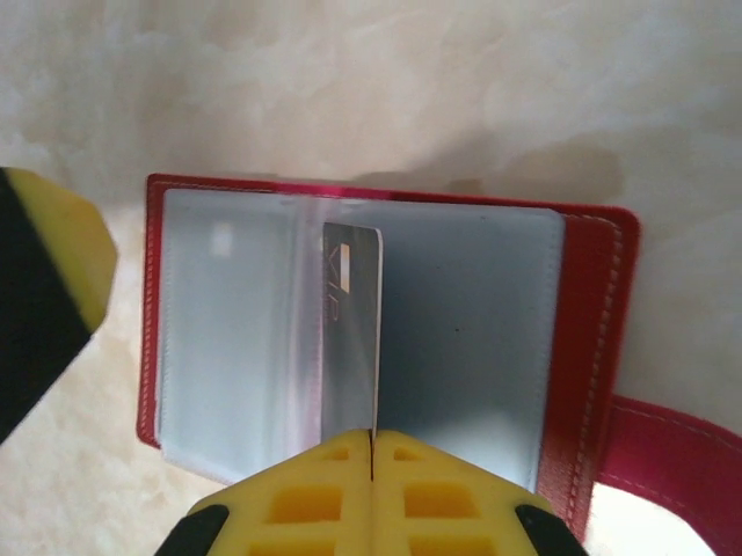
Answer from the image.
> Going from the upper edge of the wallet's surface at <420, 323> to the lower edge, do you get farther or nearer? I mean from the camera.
Farther.
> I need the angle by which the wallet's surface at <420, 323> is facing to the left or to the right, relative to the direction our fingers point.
Left by 30°.
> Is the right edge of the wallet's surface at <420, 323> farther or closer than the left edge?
Closer.
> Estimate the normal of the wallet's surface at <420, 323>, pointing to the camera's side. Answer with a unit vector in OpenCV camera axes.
x=-0.48, y=0.10, z=-0.87
